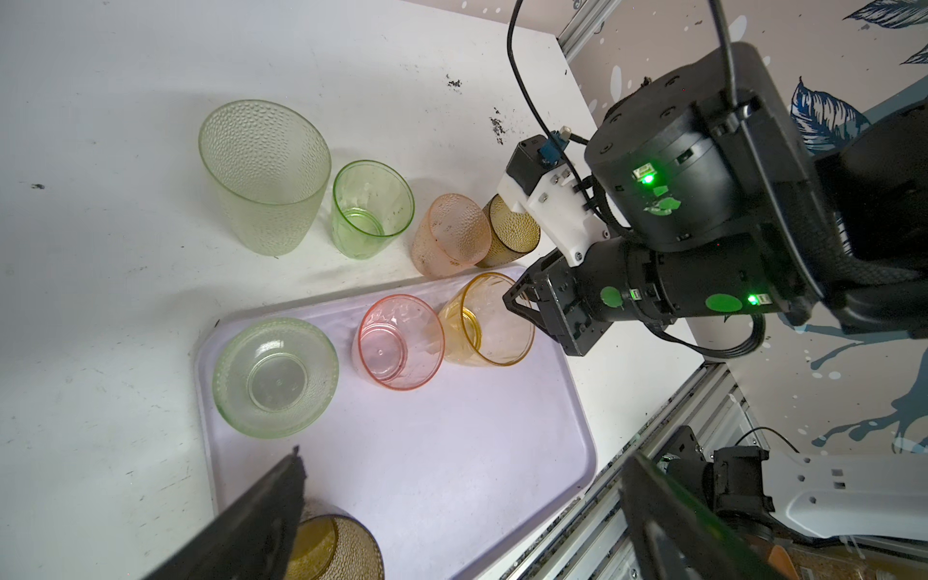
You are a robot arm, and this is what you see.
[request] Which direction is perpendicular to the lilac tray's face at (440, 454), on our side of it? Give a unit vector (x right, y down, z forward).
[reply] [0.48, -0.29, -0.83]
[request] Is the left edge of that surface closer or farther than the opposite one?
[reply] Closer
